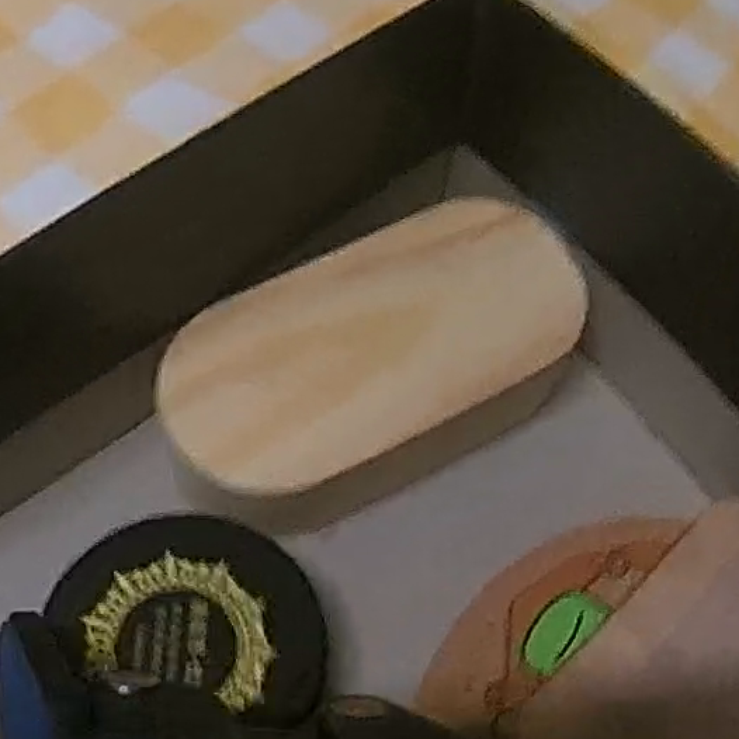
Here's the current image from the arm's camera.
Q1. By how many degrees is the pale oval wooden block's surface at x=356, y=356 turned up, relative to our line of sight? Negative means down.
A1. 25

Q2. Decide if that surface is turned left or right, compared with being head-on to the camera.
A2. right

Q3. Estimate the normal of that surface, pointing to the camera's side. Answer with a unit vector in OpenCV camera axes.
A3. [0.16, -0.41, -0.90]

